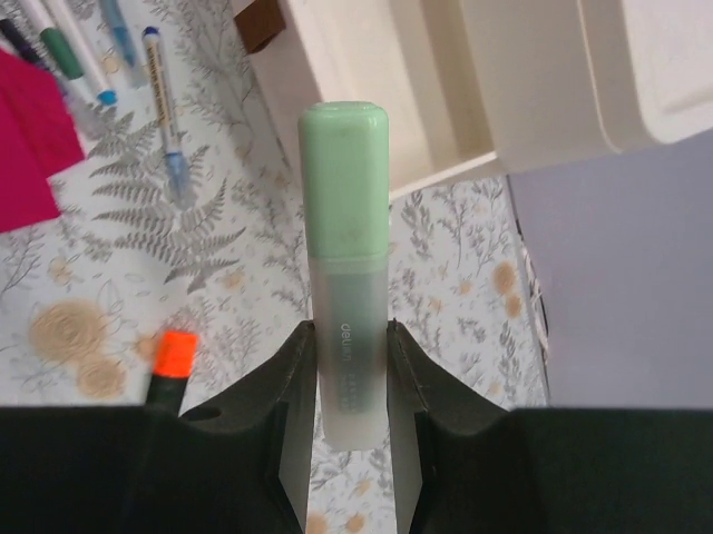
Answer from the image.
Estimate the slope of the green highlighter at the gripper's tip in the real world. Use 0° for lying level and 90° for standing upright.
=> 16 degrees
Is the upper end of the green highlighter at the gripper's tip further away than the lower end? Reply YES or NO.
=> NO
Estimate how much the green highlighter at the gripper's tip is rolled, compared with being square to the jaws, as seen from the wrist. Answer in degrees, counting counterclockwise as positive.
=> 1
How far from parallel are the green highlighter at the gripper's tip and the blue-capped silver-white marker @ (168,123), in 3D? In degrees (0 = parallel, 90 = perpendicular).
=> 15 degrees
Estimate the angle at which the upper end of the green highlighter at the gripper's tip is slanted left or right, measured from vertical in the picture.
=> left by 1 degree
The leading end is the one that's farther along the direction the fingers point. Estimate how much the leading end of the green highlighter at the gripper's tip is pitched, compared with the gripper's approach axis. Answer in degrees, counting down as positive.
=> -63
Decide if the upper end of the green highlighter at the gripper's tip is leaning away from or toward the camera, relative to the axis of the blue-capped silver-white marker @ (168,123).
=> toward
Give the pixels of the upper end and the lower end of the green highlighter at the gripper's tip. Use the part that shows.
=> (345,102) and (353,449)
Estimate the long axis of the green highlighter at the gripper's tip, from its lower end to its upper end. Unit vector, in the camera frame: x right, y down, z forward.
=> x=-0.02, y=-0.93, z=-0.37
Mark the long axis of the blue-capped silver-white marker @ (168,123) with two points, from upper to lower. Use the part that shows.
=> (148,27) and (185,208)
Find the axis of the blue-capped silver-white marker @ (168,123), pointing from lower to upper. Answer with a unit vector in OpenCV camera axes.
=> x=-0.15, y=-0.98, z=-0.15
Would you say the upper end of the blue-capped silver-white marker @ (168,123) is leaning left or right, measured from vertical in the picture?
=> left
